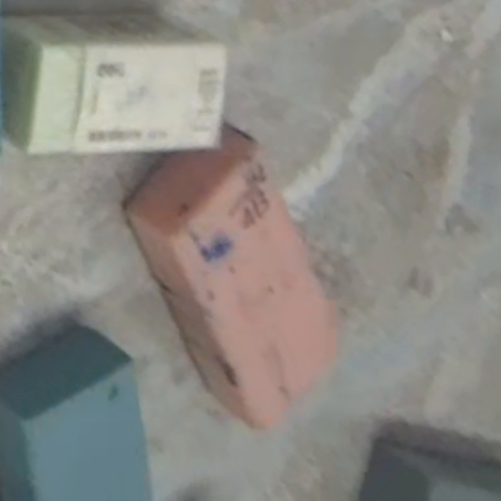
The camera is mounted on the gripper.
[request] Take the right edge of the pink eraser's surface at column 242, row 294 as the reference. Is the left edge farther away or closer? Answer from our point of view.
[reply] closer
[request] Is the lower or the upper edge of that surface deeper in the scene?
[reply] lower
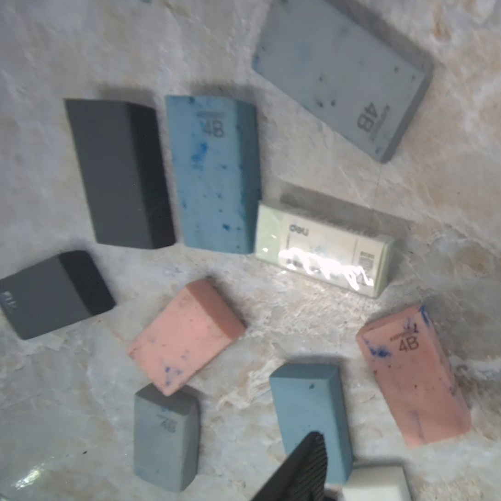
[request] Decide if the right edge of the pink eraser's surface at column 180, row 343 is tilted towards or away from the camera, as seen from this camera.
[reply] towards
